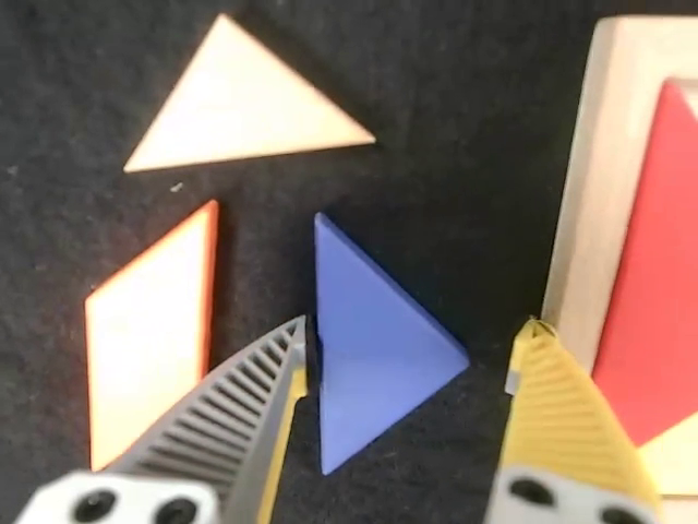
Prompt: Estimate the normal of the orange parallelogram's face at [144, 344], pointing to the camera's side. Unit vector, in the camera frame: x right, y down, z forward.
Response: [0.02, 0.38, -0.93]

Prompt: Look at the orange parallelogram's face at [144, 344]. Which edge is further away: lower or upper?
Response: lower

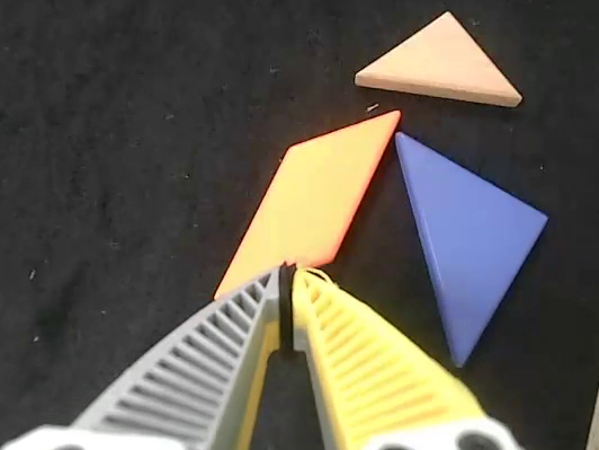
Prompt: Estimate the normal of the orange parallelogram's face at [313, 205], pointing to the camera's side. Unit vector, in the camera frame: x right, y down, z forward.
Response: [-0.09, -0.16, -0.98]

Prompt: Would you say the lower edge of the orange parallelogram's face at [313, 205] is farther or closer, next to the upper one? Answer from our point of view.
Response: closer

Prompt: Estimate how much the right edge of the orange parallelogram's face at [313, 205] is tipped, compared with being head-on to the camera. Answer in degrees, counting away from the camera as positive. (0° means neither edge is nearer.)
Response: -4

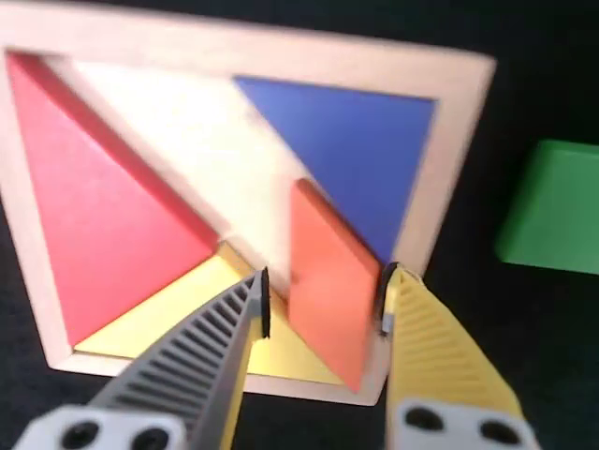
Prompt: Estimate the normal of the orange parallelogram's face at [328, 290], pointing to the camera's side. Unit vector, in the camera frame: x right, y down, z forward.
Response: [-0.31, 0.50, -0.81]

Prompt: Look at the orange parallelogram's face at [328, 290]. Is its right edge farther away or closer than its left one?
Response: closer

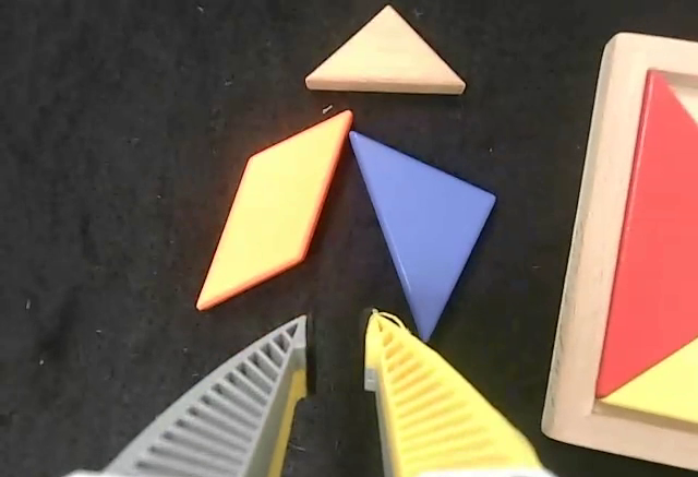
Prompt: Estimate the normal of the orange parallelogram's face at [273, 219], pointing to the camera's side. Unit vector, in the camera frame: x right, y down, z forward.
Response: [-0.04, -0.12, -0.99]

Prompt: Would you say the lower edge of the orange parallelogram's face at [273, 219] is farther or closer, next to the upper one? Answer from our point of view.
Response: closer

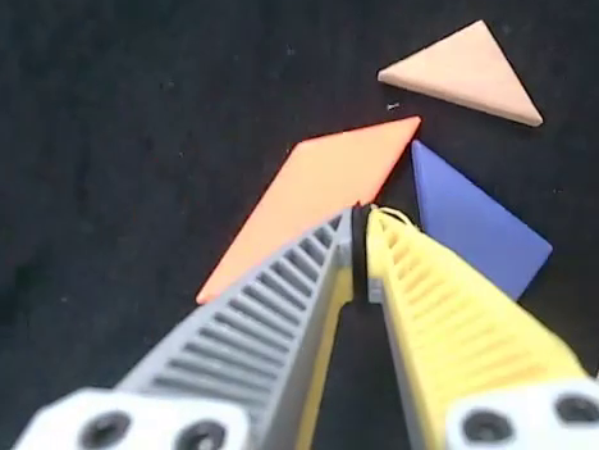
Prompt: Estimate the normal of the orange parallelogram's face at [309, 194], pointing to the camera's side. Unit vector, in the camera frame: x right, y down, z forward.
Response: [-0.07, -0.05, -1.00]

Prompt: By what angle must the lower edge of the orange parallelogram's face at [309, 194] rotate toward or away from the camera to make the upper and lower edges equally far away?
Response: turn it 6° away from the camera

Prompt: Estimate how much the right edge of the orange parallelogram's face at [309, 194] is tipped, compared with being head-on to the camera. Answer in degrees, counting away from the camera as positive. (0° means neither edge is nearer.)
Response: -3

